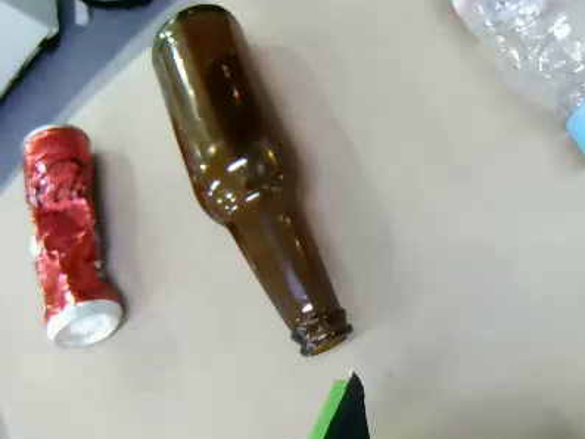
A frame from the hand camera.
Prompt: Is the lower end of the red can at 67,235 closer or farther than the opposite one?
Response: closer

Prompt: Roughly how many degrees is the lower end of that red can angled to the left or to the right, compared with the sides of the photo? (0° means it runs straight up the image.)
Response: to the right by 10 deg

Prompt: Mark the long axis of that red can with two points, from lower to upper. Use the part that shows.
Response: 92,344 and 53,125

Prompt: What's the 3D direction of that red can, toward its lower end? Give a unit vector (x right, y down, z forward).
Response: (0.31, 0.91, -0.28)

